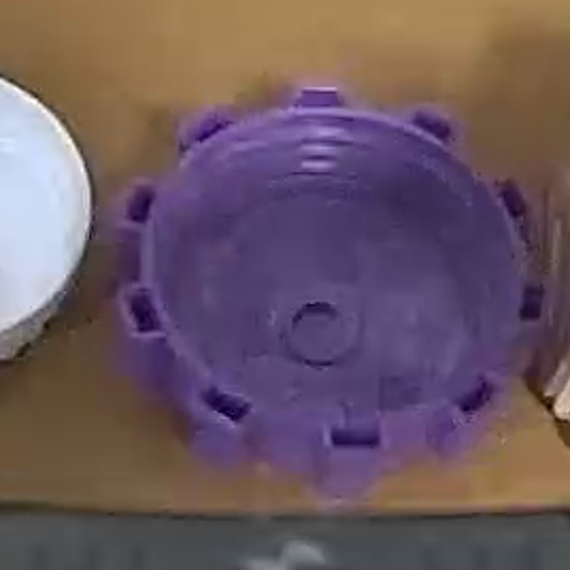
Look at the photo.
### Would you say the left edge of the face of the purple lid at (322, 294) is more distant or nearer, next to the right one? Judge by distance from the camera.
Nearer.

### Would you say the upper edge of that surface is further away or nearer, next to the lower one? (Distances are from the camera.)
Further away.

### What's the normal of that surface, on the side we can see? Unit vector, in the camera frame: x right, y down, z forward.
(0.14, -0.35, -0.93)

